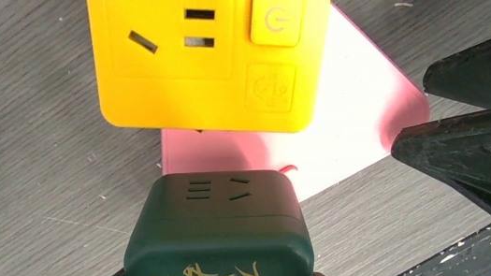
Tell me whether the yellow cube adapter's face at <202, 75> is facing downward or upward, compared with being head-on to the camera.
downward
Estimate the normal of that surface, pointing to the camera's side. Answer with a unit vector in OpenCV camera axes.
x=0.10, y=0.41, z=-0.91
